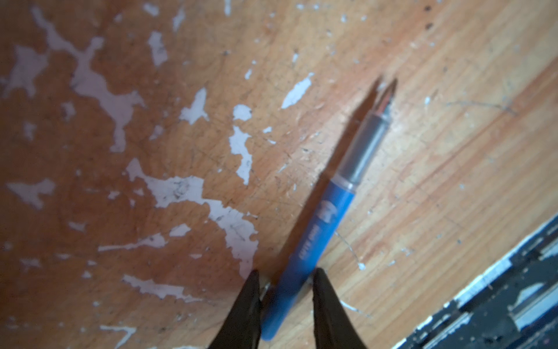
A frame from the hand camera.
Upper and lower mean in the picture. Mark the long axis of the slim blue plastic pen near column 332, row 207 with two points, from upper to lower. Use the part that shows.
column 399, row 81 and column 262, row 339

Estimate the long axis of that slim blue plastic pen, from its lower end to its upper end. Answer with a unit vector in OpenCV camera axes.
[0.44, -0.88, -0.19]

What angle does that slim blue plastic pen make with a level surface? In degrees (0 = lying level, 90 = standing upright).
1 degree

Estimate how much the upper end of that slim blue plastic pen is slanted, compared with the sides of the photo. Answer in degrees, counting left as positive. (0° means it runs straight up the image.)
-28

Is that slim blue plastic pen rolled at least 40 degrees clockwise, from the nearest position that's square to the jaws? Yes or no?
no

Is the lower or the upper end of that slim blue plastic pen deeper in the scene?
the lower end

